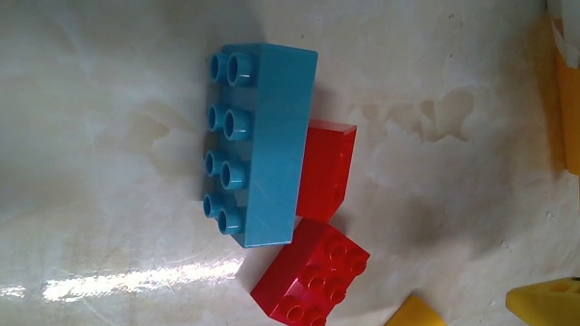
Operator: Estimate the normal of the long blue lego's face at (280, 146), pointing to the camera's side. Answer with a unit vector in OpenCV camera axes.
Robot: [0.47, 0.23, -0.85]
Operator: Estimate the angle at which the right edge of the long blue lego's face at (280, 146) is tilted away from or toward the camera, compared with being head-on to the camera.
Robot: 27° away
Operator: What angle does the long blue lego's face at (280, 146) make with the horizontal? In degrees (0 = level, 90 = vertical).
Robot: 2°
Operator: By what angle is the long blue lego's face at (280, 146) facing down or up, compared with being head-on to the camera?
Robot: 12° down
